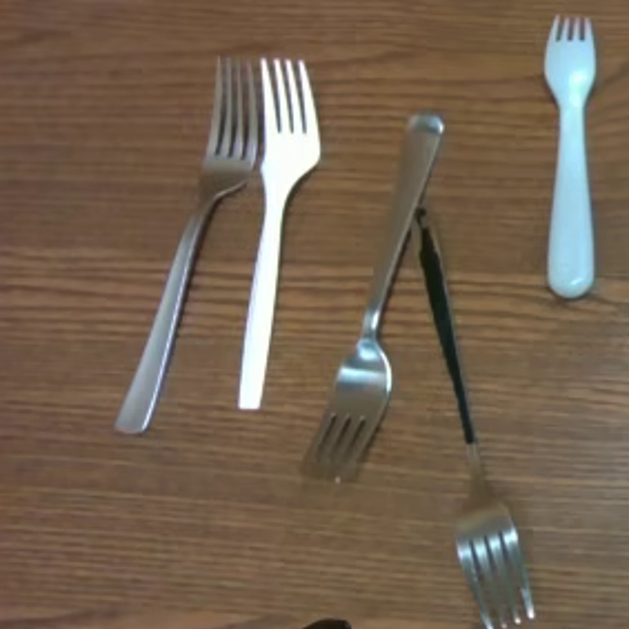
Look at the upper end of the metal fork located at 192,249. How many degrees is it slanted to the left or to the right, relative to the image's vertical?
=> 20 deg to the right.
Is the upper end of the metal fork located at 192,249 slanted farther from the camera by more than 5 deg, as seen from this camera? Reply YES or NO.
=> YES
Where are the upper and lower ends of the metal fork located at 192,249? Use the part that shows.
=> 257,69 and 126,432
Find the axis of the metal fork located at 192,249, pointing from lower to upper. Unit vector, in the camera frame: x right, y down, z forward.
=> x=0.28, y=-0.93, z=0.23
